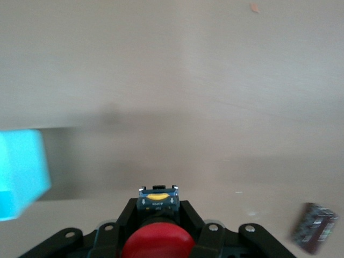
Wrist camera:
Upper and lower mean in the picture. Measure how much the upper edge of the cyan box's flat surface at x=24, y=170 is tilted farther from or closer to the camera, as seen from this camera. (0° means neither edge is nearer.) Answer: farther from the camera by 3 degrees
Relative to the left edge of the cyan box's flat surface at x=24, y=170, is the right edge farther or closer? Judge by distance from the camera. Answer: farther
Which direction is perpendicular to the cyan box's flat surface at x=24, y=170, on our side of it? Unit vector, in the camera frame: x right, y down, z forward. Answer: x=1.00, y=-0.08, z=-0.02
